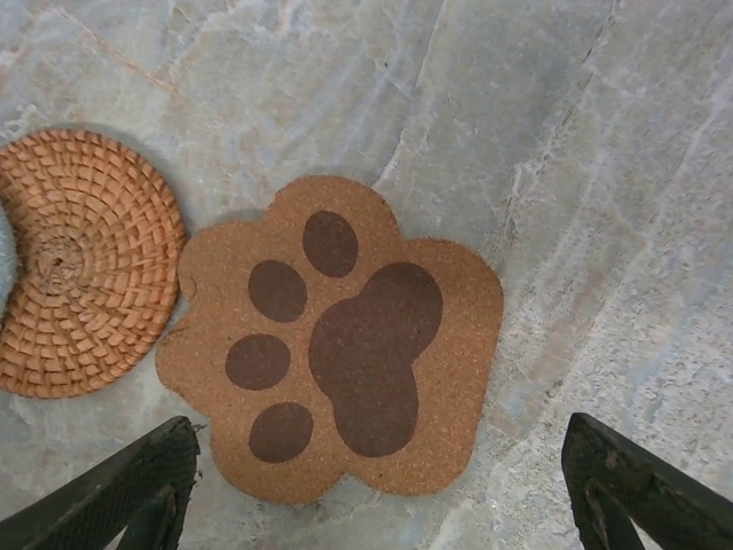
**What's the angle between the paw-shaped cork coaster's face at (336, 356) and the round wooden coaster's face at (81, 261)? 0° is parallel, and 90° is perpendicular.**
1 deg

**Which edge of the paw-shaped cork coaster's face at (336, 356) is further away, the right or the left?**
left

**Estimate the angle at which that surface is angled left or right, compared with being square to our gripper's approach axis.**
6 deg left

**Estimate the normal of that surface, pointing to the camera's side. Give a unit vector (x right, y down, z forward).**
(-0.11, -0.09, -0.99)

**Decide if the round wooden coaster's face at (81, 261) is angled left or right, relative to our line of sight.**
left

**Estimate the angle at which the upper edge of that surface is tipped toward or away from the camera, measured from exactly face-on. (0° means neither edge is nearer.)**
7 deg away

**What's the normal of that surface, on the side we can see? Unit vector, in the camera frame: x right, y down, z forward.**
(-0.11, -0.08, -0.99)

